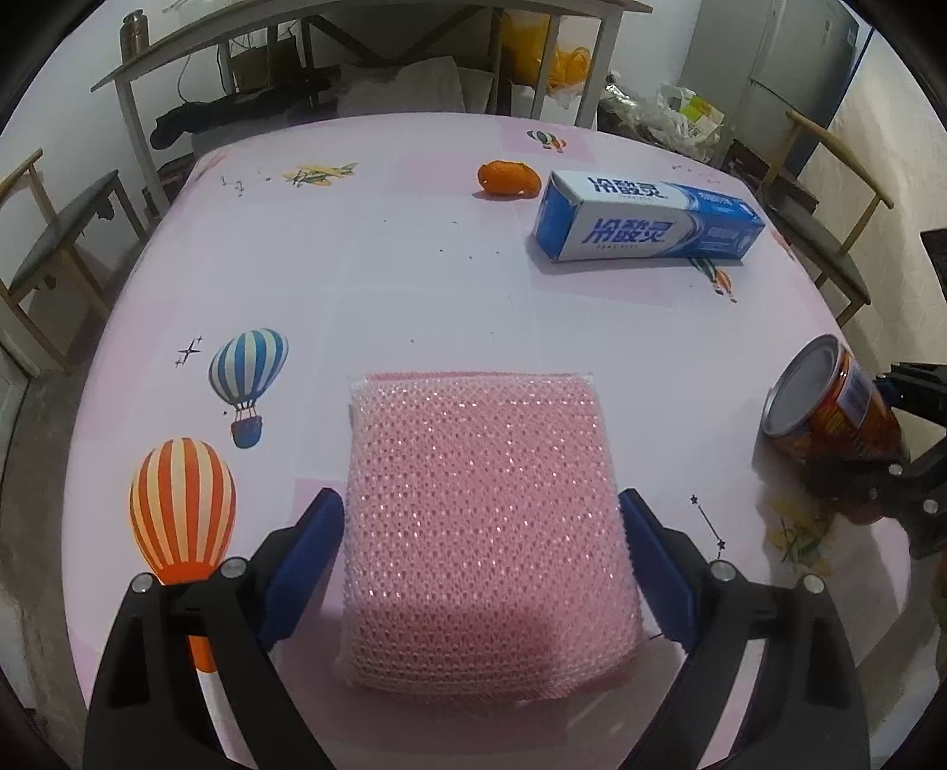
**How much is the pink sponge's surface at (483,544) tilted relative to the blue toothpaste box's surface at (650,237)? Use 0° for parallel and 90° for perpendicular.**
85°.

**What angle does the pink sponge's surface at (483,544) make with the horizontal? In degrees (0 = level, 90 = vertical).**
3°.

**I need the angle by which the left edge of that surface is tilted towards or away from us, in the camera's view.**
Towards by 5°.

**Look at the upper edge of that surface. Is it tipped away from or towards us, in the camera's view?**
Away.

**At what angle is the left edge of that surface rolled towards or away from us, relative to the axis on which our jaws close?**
Towards by 3°.

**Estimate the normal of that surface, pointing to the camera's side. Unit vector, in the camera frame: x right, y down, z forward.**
[0.06, -0.57, -0.82]

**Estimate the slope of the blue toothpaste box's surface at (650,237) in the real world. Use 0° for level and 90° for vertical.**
89°.

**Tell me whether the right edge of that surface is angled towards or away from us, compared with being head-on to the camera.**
Away.

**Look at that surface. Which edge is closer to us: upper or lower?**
Upper.

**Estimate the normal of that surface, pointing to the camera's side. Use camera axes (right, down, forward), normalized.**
[0.31, 0.83, -0.46]

